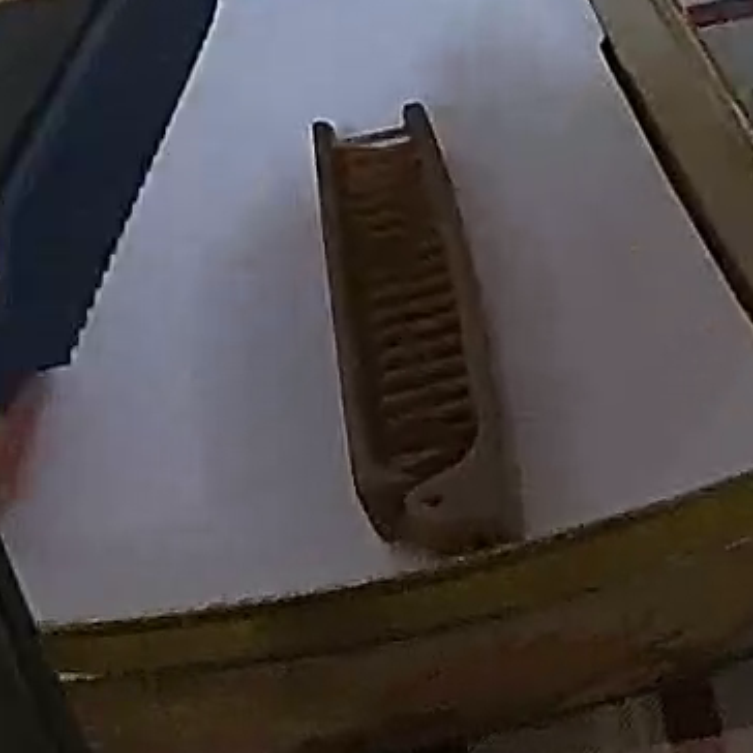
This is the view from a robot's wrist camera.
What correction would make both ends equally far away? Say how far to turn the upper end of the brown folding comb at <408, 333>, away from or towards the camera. turn it 41° towards the camera
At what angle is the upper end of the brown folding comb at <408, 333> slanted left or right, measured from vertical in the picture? 9° left
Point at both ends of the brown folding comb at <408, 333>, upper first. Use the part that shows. <377, 108> and <446, 553>
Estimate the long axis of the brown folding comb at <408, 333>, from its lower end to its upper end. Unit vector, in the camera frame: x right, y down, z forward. x=-0.08, y=-0.79, z=0.61
